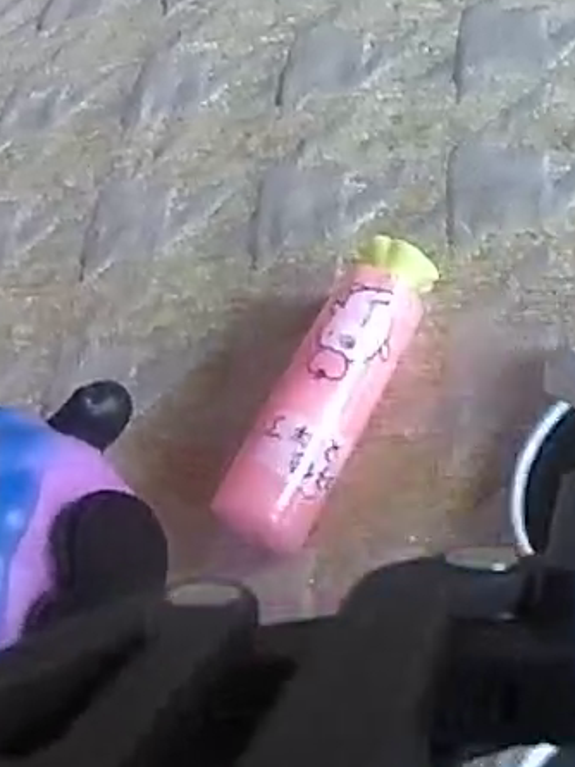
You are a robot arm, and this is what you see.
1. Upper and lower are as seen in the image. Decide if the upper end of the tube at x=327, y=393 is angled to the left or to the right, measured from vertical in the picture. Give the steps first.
Ends: upper x=410, y=245; lower x=245, y=541
Result: Right.
